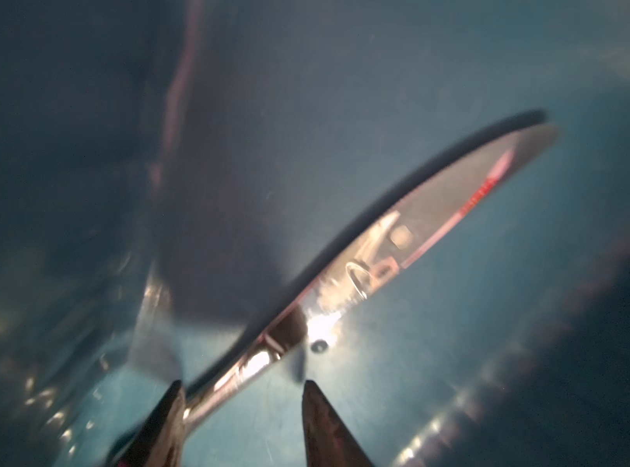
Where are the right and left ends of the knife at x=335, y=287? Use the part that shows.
x=540, y=110 and x=178, y=423
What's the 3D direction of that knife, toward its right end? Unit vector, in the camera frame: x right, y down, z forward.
[0.73, -0.68, -0.06]
